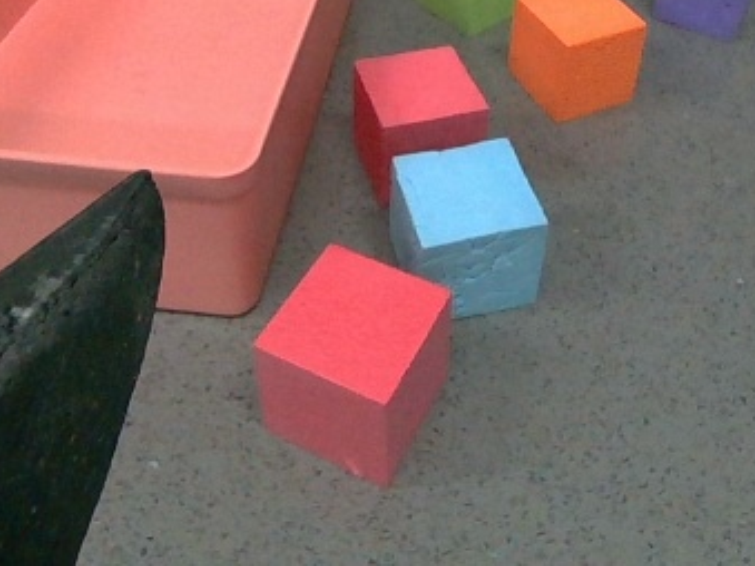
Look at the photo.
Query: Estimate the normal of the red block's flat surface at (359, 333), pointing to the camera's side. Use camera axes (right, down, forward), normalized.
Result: [-0.01, -0.63, -0.78]
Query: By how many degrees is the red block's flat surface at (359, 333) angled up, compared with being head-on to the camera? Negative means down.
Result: 36
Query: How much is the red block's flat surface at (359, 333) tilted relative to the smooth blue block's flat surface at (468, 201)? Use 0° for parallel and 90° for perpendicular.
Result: 1 degree
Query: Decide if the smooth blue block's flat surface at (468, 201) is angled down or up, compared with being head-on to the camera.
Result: up
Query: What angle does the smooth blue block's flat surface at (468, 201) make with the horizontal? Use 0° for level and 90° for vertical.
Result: 2 degrees
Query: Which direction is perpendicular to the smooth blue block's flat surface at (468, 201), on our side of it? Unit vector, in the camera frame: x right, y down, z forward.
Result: [-0.02, -0.64, -0.77]
